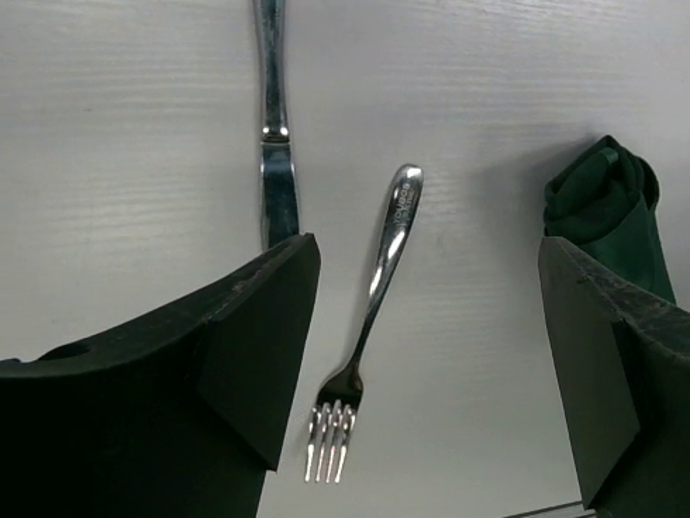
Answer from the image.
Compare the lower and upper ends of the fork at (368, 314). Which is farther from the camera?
The lower end.

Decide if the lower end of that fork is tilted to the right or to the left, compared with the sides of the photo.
To the left.

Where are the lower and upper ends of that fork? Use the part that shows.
(315, 483) and (415, 166)

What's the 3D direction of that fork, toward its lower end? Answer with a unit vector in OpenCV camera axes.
[-0.26, 0.89, 0.37]

